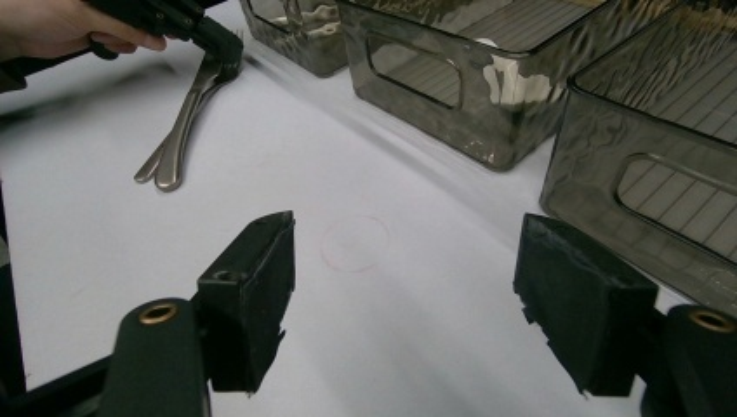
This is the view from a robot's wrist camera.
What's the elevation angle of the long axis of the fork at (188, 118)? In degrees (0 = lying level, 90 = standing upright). 3 degrees
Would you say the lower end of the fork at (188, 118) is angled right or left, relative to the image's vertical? left
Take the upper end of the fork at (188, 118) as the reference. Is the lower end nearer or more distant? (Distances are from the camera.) nearer
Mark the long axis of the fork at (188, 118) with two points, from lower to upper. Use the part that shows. (151, 187) and (224, 49)
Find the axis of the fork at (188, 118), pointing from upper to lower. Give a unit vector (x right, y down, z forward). x=-0.04, y=0.78, z=-0.62
